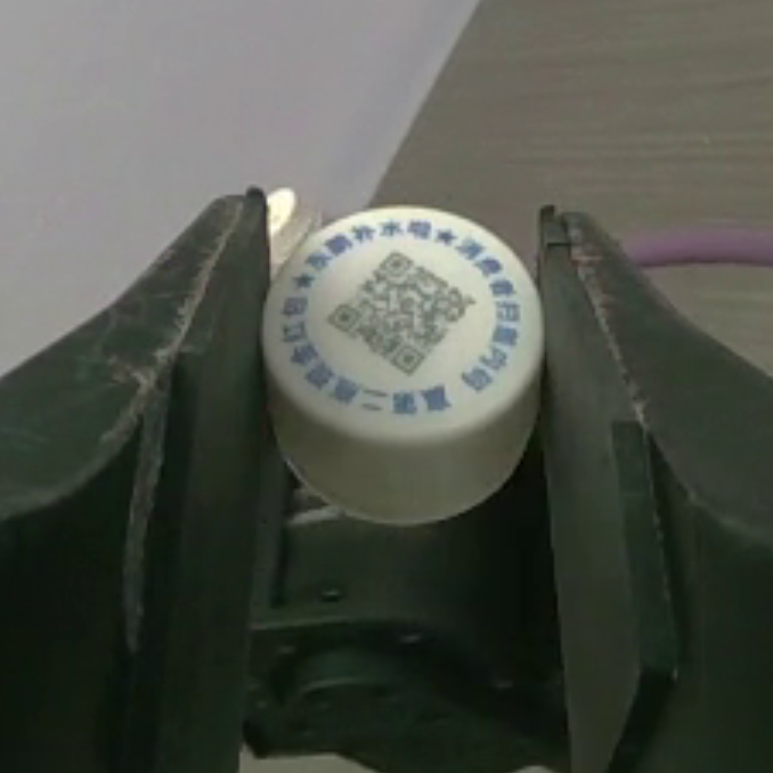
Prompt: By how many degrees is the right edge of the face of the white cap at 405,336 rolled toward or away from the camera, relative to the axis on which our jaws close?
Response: away from the camera by 2 degrees

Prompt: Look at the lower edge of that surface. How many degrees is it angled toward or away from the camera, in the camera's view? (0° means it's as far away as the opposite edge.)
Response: toward the camera by 32 degrees

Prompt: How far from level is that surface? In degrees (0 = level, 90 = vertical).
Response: 41 degrees

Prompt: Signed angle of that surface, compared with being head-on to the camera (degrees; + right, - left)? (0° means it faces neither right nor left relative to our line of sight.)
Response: 1

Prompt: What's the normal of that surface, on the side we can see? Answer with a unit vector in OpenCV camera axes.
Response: (0.01, -0.50, -0.86)

